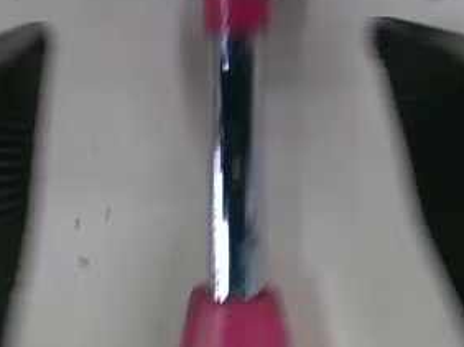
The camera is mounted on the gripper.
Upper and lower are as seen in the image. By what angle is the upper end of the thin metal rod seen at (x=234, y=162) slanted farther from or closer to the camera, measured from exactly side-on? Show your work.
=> Ends: upper (x=235, y=33); lower (x=234, y=302)
Axis, lower to upper (right, down, forward): [0.02, -0.99, -0.11]
Result: closer by 5°
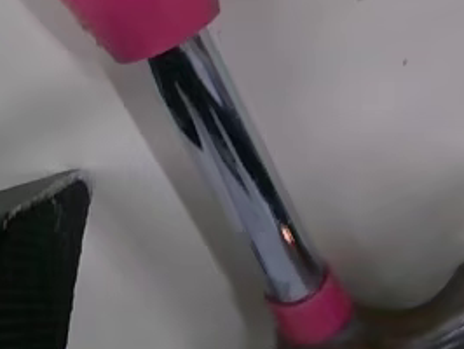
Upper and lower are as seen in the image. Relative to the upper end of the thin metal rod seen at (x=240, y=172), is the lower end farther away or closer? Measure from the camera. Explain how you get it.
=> Ends: lower (x=307, y=297); upper (x=174, y=47)
Axis, upper to lower (right, down, forward): [0.43, 0.80, 0.41]
Result: farther away
